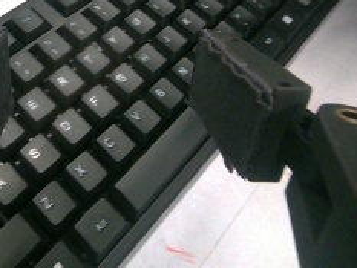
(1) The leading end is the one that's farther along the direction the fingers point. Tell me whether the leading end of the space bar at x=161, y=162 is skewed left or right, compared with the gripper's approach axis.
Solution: Right.
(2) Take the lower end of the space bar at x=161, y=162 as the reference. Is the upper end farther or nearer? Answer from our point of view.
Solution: Farther.
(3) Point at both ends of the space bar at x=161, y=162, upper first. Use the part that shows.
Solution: x=202, y=117 and x=120, y=207
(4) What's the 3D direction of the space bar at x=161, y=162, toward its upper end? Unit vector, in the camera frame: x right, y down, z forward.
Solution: x=0.58, y=-0.64, z=0.51
